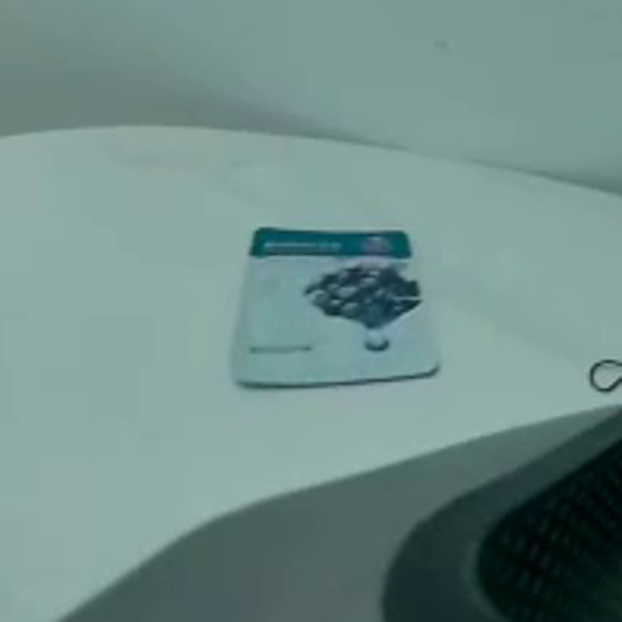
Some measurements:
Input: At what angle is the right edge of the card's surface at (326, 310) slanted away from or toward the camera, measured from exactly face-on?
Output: toward the camera by 2 degrees
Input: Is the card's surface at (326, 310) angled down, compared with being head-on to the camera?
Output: nope
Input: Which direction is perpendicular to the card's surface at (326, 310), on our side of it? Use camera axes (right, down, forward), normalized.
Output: x=-0.04, y=-0.74, z=-0.67
